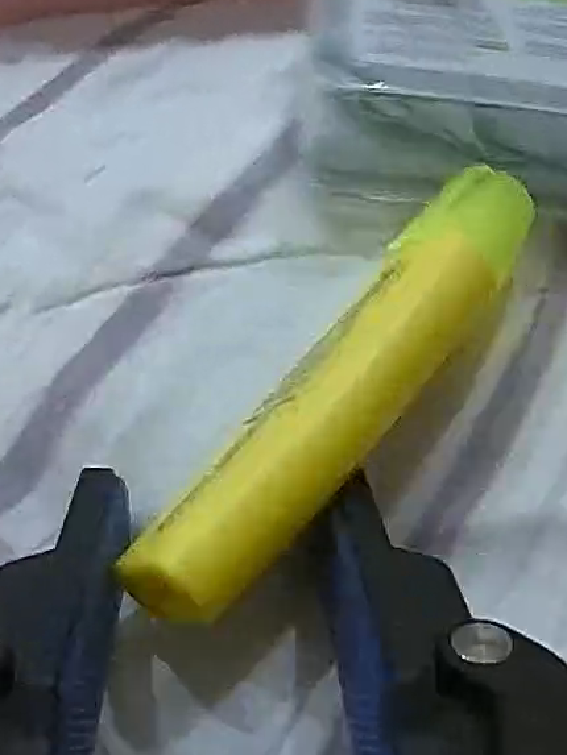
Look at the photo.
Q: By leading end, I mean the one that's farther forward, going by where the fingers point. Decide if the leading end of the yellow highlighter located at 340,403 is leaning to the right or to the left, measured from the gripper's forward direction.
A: Right.
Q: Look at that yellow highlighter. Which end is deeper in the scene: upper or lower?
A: Upper.
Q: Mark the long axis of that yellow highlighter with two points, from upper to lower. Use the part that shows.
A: 519,180 and 151,616
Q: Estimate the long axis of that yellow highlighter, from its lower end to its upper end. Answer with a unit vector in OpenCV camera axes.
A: [0.59, -0.64, 0.48]
